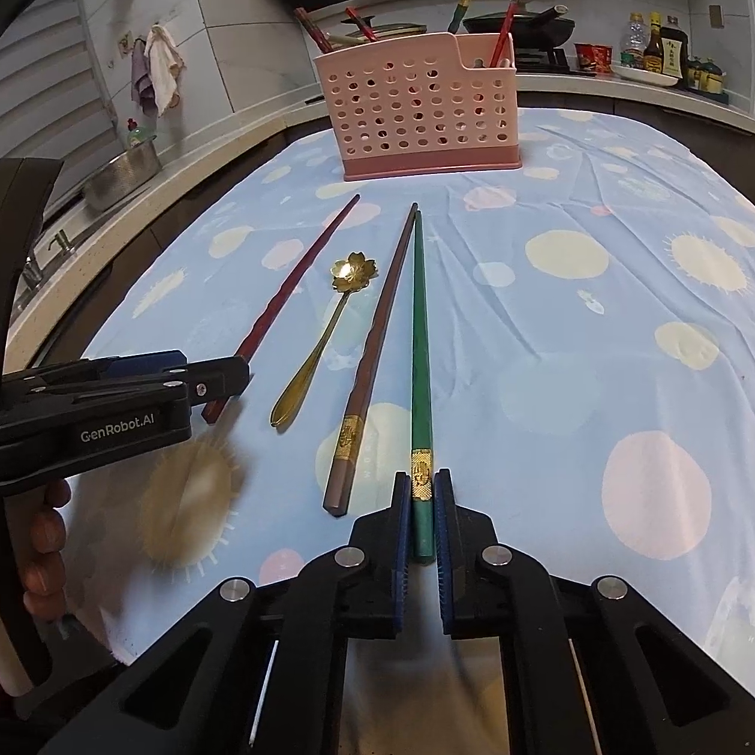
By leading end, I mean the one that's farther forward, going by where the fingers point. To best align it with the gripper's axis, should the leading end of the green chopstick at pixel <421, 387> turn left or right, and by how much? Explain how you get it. Ends: upper <419, 211>; lower <423, 563>
Axis, lower to upper (right, down, forward): (0.07, -0.74, 0.67)
Fingers: (0.12, -0.22, 0.97)
Result: Turn it 1 degree right
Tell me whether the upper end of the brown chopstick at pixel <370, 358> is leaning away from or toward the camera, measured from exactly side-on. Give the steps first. Ends: upper <415, 203>; lower <332, 515>
Axis, lower to upper (right, down, forward): (0.18, -0.76, 0.62)
Result: Away
